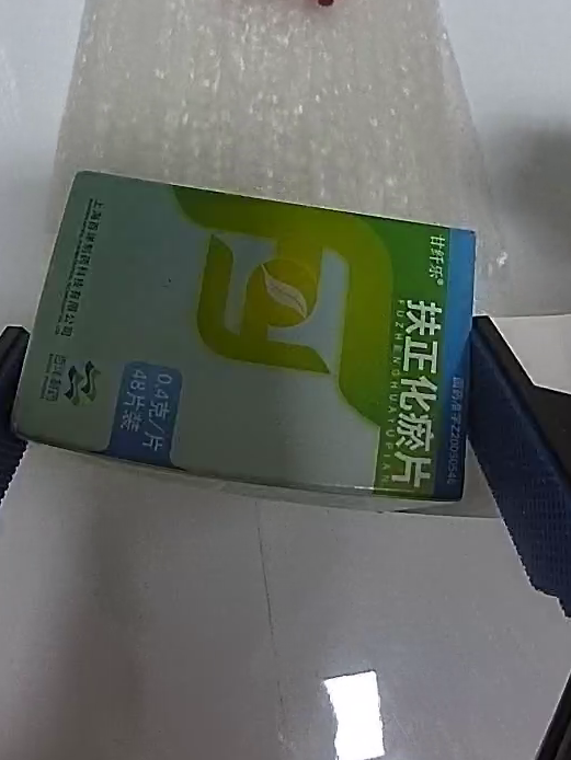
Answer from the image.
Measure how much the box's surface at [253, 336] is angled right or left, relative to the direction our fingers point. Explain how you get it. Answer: Normal (right, down, forward): [0.14, -0.13, -0.98]
Fingers: [-0.07, -0.54, 0.84]
Result: Right by 5 degrees
